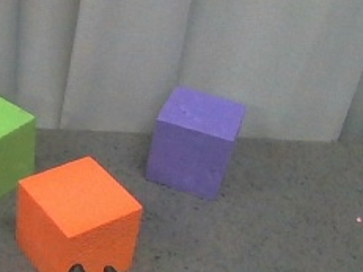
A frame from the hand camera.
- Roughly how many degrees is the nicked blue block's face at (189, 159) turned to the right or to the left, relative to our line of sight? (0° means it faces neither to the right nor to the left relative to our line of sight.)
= 18° left
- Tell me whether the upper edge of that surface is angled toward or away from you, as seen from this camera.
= toward
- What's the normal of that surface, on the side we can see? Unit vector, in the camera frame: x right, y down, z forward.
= [-0.27, 0.52, -0.81]
